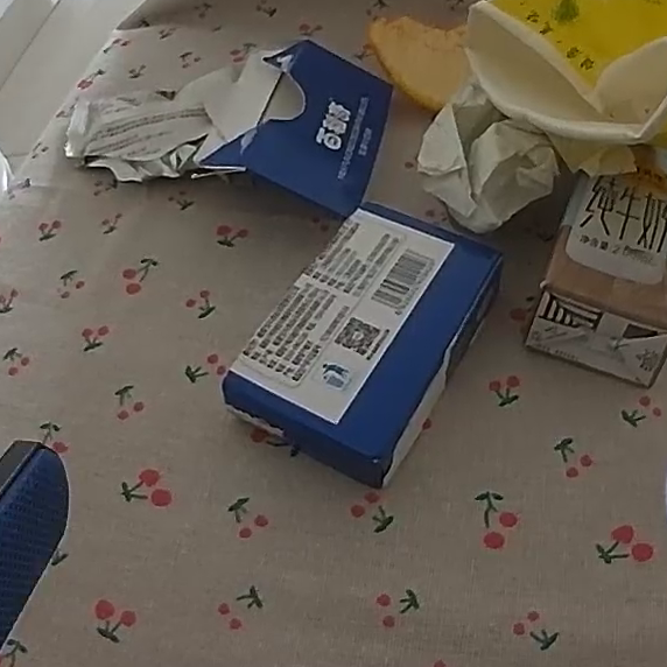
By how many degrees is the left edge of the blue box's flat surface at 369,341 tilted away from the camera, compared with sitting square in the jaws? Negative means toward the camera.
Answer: 2
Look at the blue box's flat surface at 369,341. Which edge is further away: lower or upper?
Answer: the upper edge
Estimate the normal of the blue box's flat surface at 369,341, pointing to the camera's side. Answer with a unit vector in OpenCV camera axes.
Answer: [-0.08, -0.56, -0.83]
